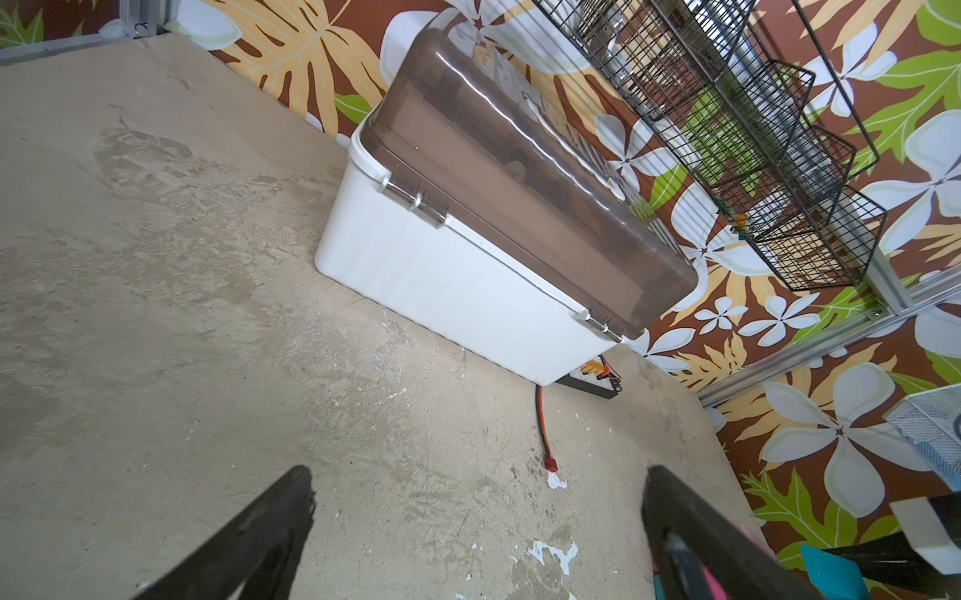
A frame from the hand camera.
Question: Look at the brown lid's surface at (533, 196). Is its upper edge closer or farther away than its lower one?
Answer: Closer

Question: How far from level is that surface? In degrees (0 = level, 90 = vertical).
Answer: 86 degrees

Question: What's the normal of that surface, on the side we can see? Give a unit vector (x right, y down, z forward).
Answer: x=0.01, y=0.63, z=-0.78

